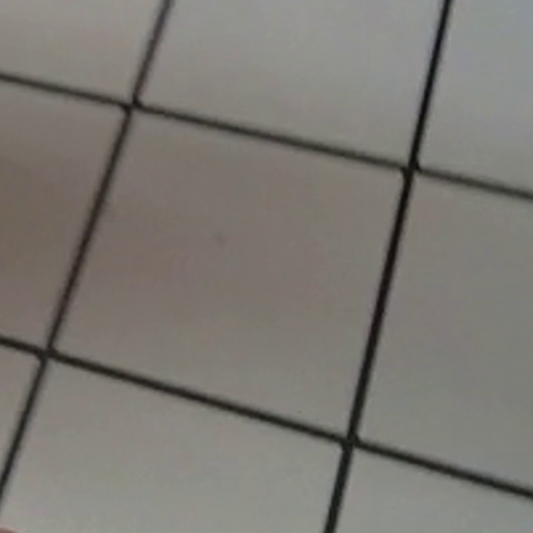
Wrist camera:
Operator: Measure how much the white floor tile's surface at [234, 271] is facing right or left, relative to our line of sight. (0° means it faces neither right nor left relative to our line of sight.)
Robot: 5° right
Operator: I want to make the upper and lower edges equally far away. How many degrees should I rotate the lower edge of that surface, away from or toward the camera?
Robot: Turn it 23° away from the camera
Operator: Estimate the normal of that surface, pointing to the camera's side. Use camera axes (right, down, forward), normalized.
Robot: [0.10, -0.40, -0.91]
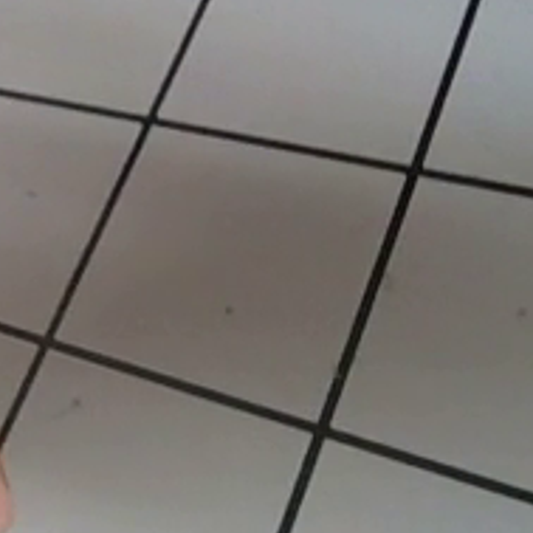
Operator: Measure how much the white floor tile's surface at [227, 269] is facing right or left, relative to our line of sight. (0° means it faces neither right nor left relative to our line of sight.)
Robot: 10° left
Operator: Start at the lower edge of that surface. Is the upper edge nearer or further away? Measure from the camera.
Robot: Further away
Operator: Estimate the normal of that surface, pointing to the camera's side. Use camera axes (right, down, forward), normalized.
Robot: [-0.13, -0.47, -0.87]
